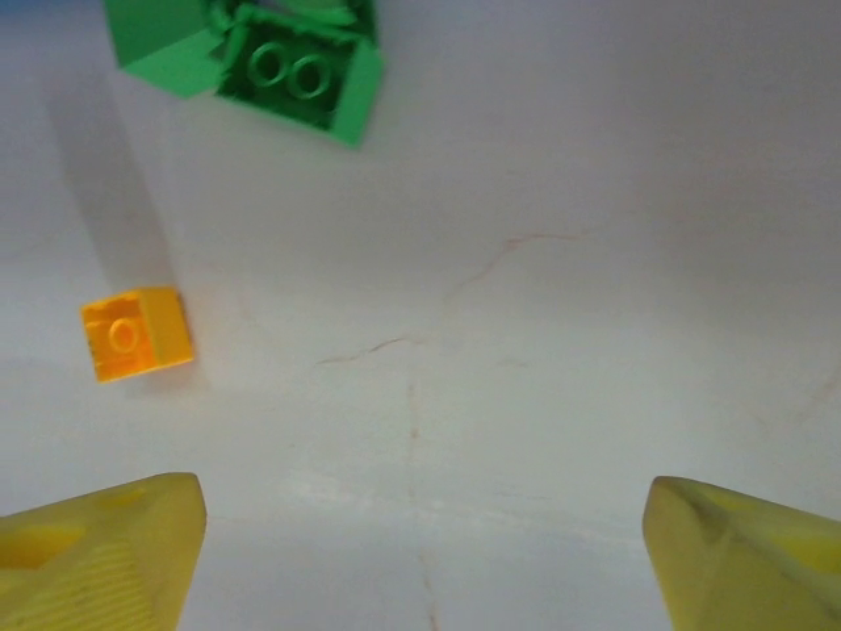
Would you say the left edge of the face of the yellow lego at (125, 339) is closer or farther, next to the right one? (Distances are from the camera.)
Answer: farther
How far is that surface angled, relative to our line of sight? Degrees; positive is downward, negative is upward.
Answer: 2
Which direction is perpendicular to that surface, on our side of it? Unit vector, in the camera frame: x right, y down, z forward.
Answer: (-0.24, -0.01, -0.97)
